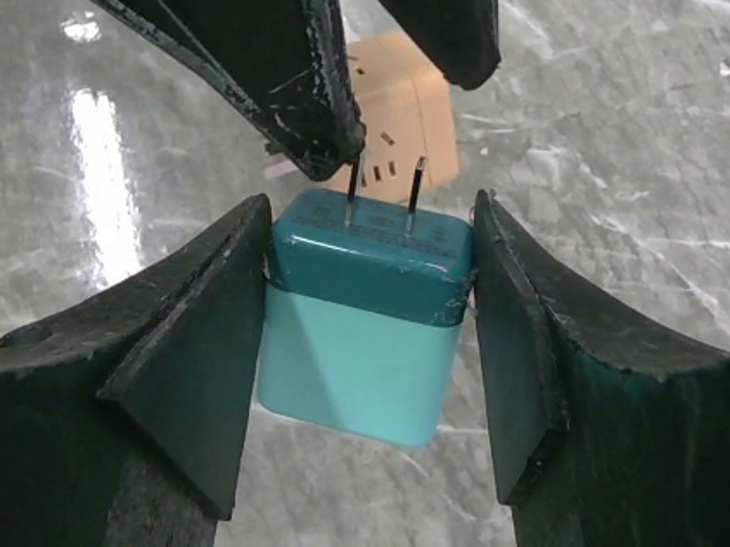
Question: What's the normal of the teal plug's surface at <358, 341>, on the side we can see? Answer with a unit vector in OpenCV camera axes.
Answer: (-0.18, 0.51, -0.84)

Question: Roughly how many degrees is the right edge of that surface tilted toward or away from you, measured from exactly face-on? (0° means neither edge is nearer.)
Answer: toward me by 13°

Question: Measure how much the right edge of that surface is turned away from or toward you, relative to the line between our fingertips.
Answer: toward me by 7°

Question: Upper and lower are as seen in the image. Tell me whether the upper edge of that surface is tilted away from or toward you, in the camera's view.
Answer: toward me

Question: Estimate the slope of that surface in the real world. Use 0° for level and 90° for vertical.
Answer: 39°

